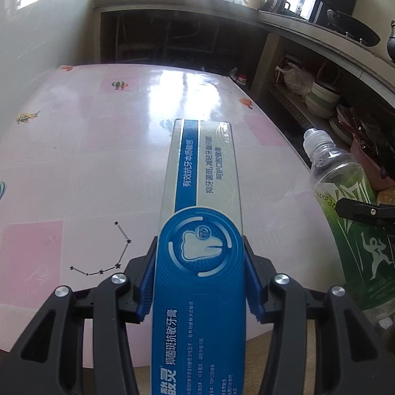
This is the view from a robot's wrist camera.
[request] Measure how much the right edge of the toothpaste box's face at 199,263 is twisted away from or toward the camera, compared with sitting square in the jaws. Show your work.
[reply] Normal (right, down, forward): (0.06, -0.51, -0.86)
Line between the fingertips: (1.00, 0.01, 0.02)
Result: away from the camera by 2 deg
